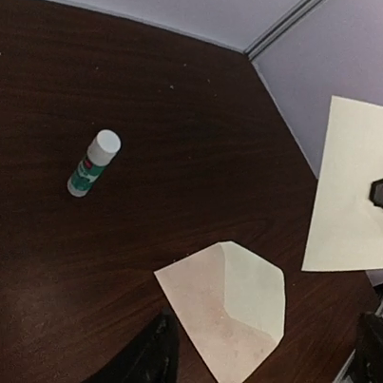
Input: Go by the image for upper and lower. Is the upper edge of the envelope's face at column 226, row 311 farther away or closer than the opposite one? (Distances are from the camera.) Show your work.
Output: Normal (right, down, forward): [0.53, -0.45, -0.72]
Result: farther away
